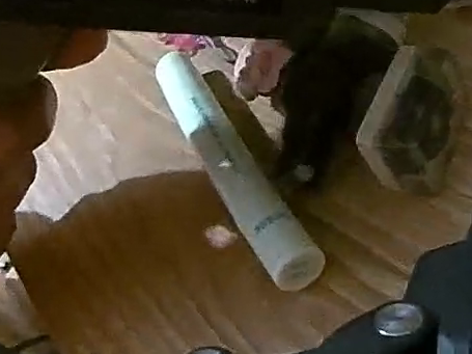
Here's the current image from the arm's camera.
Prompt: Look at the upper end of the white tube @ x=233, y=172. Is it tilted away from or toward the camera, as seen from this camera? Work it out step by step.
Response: Ends: upper x=165, y=54; lower x=310, y=284
Axis, lower to upper (right, down, forward): [-0.39, -0.60, 0.70]
Result: Away

